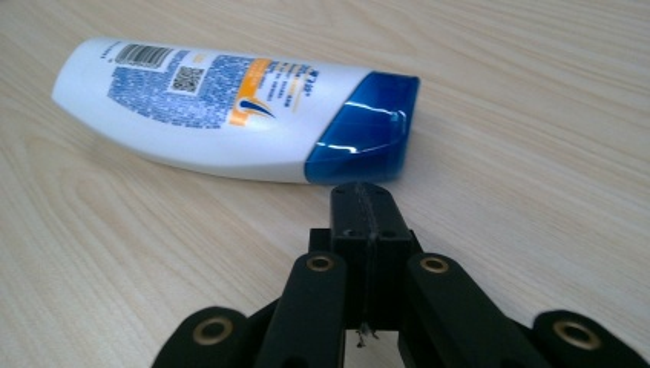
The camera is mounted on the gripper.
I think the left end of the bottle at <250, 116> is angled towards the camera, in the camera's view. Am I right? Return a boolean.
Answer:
False
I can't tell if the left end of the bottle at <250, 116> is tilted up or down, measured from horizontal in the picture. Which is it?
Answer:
Up
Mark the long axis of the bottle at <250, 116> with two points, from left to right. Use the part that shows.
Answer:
<52, 83> and <407, 143>
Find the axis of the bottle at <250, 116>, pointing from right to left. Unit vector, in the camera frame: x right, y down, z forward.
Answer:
[-0.97, -0.19, 0.16]
